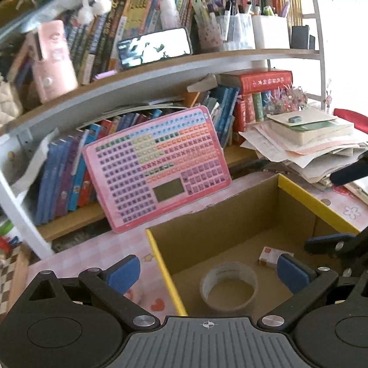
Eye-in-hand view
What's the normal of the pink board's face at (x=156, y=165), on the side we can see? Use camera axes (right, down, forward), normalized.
(0.24, 0.05, -0.97)
